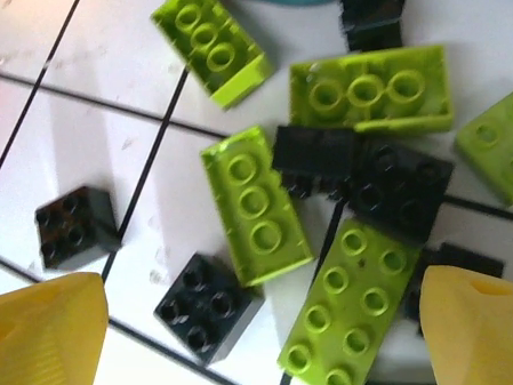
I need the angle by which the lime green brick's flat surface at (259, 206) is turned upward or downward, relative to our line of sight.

9° upward.

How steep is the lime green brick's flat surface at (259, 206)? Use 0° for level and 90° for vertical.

2°.

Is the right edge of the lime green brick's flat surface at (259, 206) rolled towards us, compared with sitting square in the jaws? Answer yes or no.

Yes.

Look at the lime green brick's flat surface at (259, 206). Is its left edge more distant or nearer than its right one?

More distant.

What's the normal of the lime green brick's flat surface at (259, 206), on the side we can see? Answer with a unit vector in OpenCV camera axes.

(-0.35, -0.18, -0.92)

